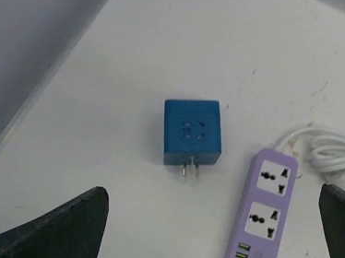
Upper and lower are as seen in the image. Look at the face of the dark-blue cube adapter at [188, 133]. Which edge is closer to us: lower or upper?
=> Lower.
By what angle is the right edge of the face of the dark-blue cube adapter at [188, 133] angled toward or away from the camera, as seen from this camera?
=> Away by 3°.
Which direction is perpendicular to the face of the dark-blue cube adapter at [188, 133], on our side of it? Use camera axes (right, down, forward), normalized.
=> x=0.01, y=-0.22, z=-0.98
